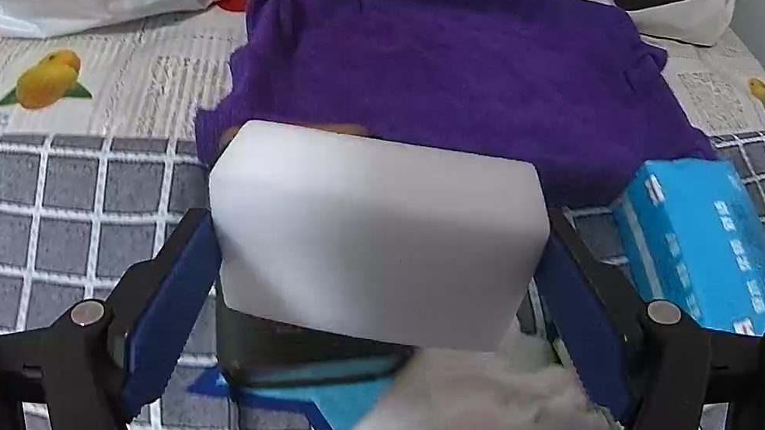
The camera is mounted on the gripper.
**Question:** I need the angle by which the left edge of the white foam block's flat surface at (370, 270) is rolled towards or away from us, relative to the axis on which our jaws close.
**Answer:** 8 degrees away

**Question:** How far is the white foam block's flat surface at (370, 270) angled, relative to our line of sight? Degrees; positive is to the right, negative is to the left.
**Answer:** -9

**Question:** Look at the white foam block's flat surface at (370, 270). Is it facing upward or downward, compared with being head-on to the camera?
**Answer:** Down

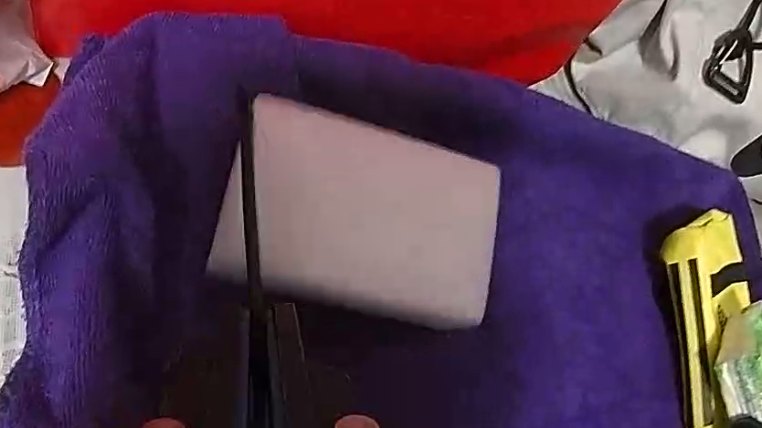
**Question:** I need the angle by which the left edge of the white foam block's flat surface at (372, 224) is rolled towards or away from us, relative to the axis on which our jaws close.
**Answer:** 6 degrees towards

